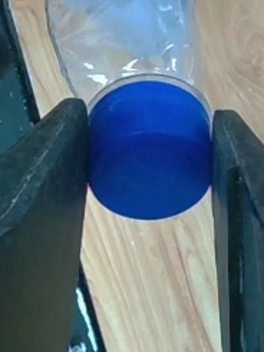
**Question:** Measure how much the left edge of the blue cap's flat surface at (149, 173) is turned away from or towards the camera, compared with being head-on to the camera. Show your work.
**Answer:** Normal (right, down, forward): [0.01, 0.63, -0.77]
Result: towards by 2 degrees

